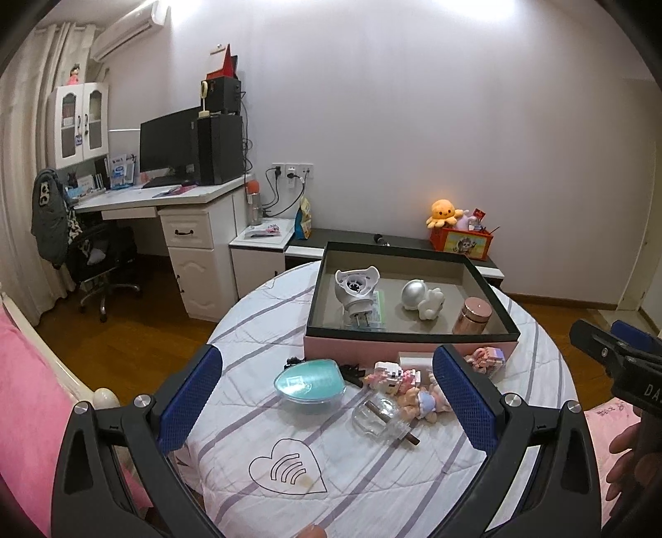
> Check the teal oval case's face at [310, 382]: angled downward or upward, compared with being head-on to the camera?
upward
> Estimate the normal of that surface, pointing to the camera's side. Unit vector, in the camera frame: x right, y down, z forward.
[0.04, -0.87, -0.49]
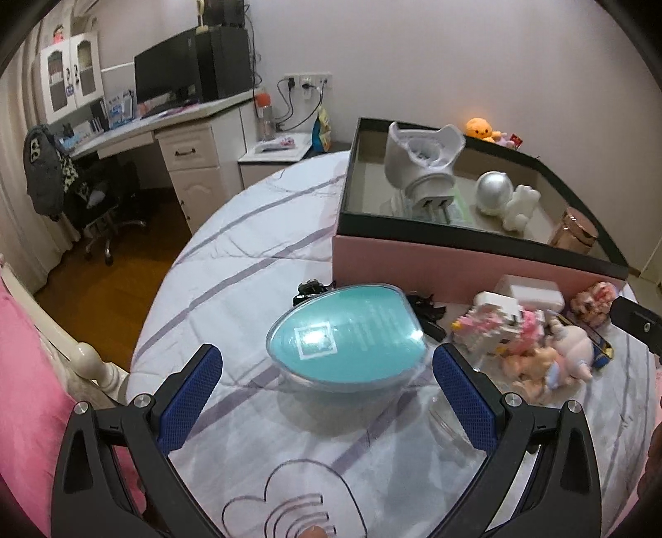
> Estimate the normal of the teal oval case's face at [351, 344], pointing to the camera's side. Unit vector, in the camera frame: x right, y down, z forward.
[0.00, -0.69, -0.72]
